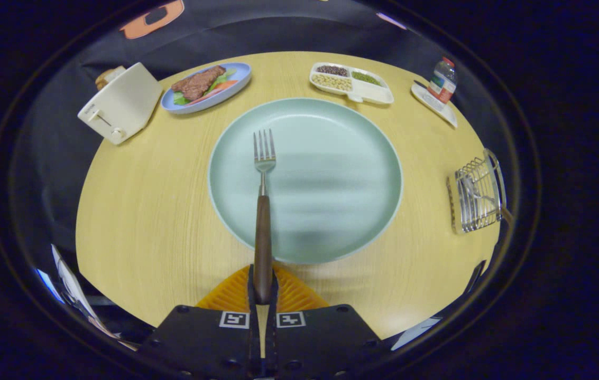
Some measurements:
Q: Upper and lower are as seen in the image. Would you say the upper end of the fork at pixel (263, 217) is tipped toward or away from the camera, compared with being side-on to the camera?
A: Away from the camera
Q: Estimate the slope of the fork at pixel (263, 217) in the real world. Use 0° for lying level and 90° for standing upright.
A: 18 degrees
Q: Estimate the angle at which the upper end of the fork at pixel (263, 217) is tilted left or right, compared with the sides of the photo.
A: 1 degree right
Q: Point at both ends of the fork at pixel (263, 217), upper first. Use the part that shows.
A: (265, 129) and (263, 304)
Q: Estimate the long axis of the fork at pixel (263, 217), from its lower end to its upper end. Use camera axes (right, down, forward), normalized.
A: x=-0.12, y=-0.78, z=0.61
